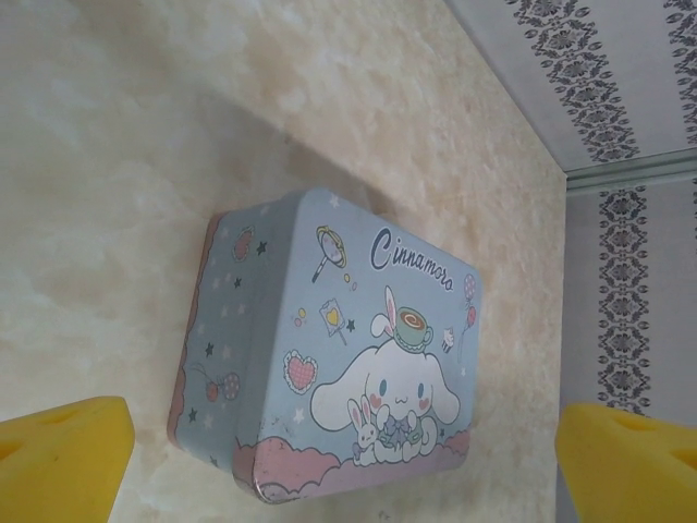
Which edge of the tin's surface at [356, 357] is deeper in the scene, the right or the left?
Right.

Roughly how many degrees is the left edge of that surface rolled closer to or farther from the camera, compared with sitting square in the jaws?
Closer by 47 degrees.

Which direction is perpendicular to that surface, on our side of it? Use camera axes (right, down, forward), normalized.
[0.74, -0.04, -0.67]

